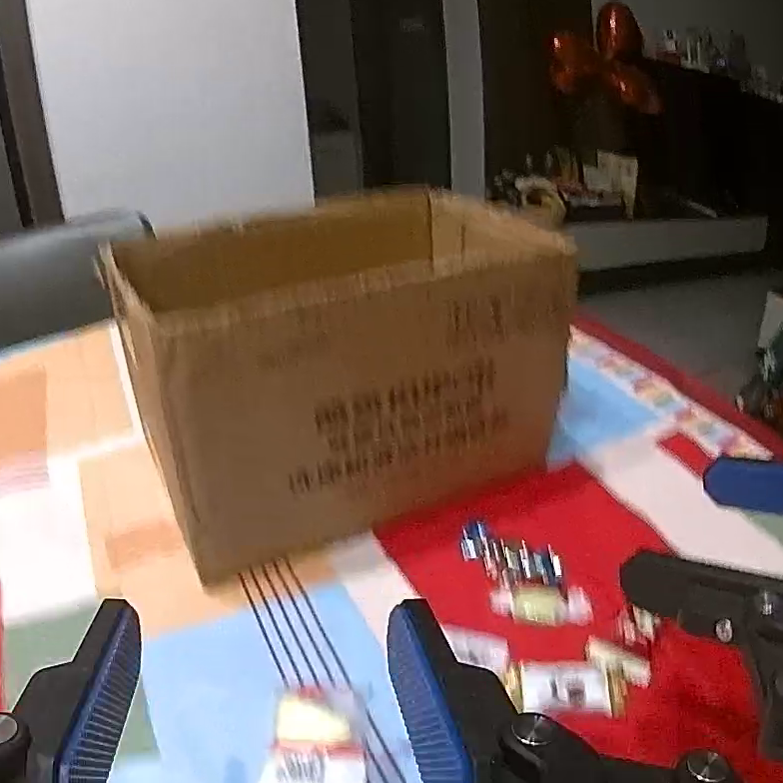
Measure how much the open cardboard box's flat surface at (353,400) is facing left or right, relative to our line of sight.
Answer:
31 deg right
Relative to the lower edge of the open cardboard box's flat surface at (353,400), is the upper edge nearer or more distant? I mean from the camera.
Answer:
Nearer
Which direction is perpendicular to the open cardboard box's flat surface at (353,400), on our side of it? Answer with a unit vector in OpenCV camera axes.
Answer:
[0.49, 0.46, -0.74]
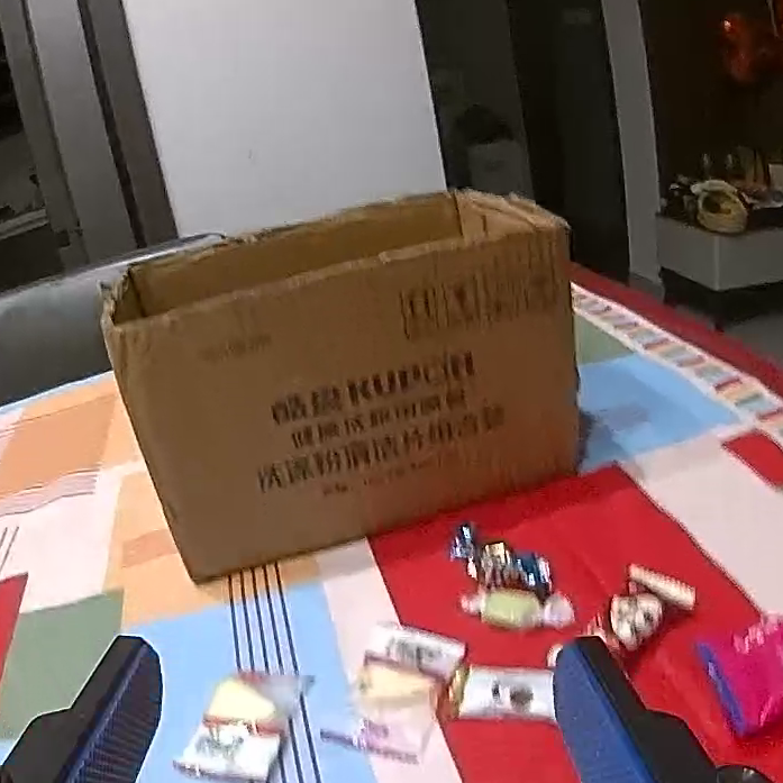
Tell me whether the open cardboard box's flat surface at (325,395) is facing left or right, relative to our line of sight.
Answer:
Right
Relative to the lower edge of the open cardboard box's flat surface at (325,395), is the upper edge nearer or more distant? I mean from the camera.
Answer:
Nearer
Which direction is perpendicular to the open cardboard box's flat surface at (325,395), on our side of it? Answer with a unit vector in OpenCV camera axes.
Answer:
[0.27, 0.40, -0.88]
